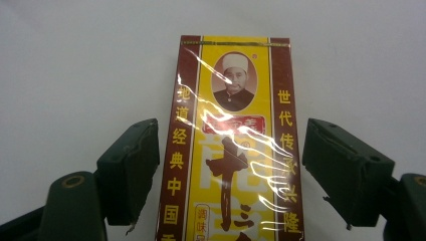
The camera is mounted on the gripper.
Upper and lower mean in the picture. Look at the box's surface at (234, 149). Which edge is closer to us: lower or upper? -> Lower.
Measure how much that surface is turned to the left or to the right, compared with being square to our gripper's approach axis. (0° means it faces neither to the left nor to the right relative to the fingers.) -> 3 degrees left.
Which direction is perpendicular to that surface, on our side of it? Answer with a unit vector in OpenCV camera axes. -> [-0.03, -0.32, -0.95]
